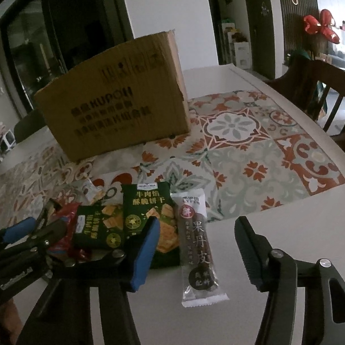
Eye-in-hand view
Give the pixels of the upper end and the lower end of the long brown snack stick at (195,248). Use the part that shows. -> (187,189) and (205,305)
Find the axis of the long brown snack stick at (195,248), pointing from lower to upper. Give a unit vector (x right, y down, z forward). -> x=-0.03, y=-0.68, z=0.73
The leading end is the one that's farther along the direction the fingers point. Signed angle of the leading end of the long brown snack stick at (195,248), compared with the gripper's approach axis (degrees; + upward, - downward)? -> 29
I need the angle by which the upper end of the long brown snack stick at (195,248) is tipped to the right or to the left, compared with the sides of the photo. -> left by 9 degrees
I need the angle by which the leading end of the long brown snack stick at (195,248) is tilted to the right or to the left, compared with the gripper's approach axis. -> left by 9 degrees
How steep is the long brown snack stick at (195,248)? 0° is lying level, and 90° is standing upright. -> 2 degrees
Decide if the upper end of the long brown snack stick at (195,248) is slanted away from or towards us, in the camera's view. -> away
